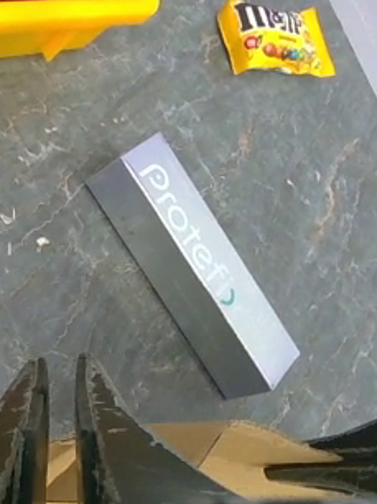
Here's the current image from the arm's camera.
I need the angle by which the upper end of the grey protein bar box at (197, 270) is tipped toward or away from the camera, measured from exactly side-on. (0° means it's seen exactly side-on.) 11° toward
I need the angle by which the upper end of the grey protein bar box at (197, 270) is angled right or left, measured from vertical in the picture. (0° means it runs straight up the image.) 32° left
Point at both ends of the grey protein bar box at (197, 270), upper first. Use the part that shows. (124, 155) and (271, 389)
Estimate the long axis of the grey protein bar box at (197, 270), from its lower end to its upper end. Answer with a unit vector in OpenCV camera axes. x=-0.52, y=-0.84, z=-0.15
